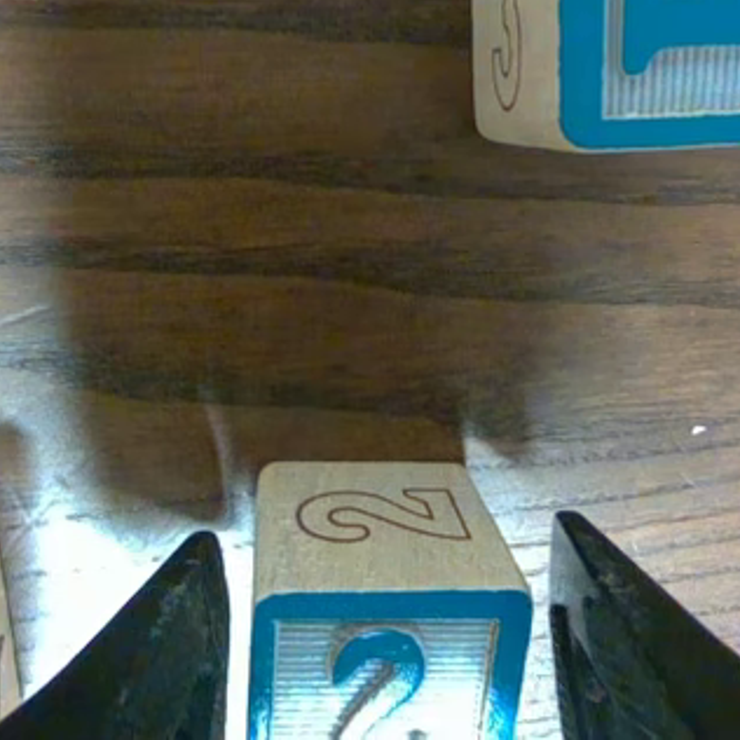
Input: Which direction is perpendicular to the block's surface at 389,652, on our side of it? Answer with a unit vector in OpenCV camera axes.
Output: [0.08, 0.32, -0.94]
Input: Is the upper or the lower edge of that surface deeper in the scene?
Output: The lower edge.
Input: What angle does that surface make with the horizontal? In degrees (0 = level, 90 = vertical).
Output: 2 degrees.
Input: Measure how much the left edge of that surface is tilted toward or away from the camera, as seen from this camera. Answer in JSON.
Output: {"direction": "toward", "degrees": 8}
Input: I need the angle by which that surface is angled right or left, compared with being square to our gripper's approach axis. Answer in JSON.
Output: {"direction": "right", "degrees": 5}
